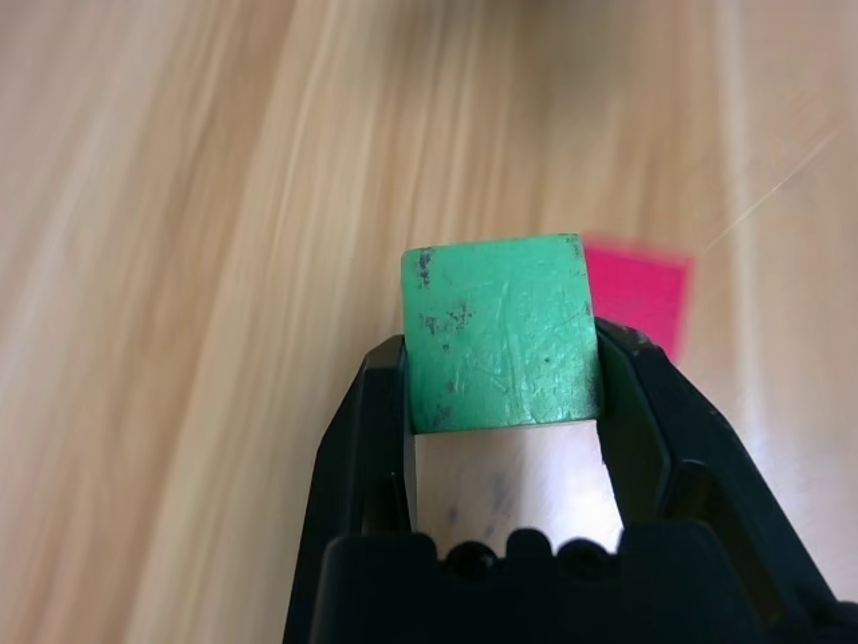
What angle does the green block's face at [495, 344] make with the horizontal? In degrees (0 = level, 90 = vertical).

6 degrees

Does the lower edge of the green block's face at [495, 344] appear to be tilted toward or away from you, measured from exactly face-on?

Toward

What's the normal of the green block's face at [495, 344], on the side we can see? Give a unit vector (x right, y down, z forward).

[-0.10, -0.23, -0.97]

